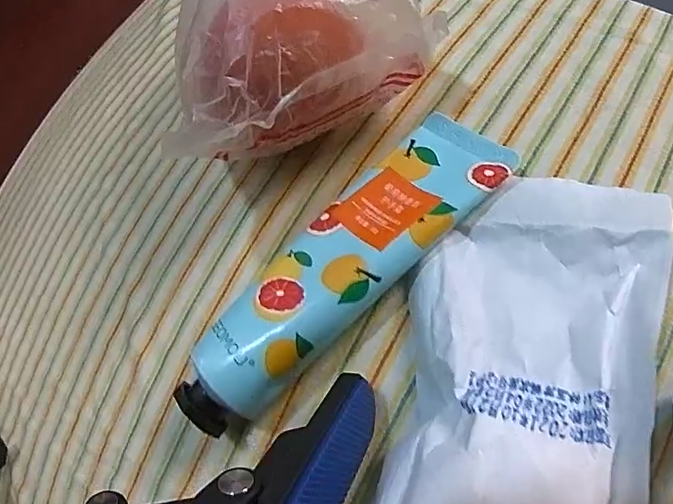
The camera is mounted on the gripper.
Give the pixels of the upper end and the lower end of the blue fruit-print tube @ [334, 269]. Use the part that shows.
[487, 121] and [195, 426]

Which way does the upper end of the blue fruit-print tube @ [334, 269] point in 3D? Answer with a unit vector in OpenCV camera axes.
(0.70, -0.70, 0.13)

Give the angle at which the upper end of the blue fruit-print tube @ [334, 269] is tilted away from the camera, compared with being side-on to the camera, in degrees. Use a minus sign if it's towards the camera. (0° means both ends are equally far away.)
7

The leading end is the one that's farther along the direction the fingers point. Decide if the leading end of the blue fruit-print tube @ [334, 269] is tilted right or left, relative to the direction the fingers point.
Right

